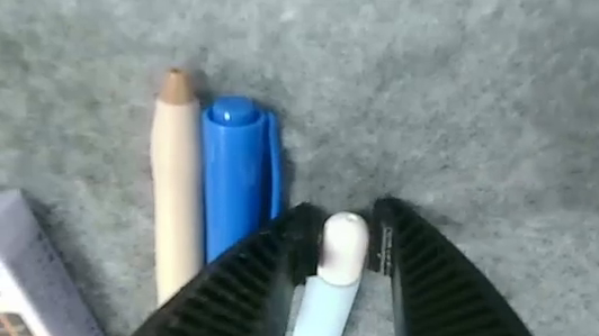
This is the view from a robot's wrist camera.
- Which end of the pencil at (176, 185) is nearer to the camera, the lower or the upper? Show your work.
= Ends: upper (175, 68); lower (177, 304)
Axis, lower to upper (right, down, forward): (0.09, -0.88, -0.46)
Result: upper
